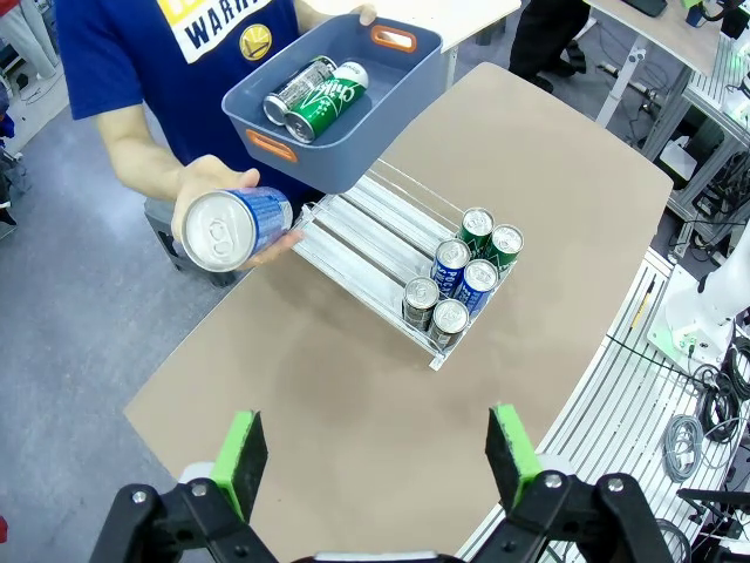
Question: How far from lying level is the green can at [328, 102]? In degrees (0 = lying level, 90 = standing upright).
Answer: 2°

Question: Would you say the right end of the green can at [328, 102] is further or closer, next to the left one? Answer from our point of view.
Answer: further

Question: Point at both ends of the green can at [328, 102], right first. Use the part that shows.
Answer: [364, 69] and [293, 136]

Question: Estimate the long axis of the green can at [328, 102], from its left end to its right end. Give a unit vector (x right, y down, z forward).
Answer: [0.58, -0.77, 0.27]

